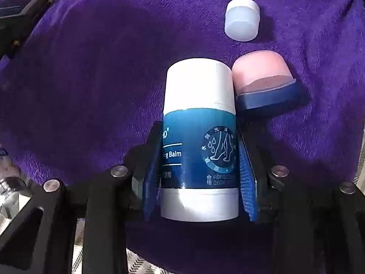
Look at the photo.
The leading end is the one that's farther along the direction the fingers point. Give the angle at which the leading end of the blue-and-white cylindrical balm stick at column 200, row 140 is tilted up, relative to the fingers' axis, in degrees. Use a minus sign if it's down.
47
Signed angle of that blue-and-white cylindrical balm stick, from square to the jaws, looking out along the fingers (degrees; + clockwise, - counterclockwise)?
-2
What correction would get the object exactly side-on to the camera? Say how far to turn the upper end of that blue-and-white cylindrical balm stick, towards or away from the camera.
turn it 12 degrees towards the camera
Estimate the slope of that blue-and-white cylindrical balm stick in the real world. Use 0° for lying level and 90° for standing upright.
1 degree
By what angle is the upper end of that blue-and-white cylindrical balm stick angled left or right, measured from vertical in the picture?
2 degrees left
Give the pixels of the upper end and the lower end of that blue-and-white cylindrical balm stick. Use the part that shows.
column 197, row 58 and column 202, row 221
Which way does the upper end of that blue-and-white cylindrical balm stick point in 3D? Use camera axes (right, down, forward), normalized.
x=0.00, y=-0.98, z=0.21
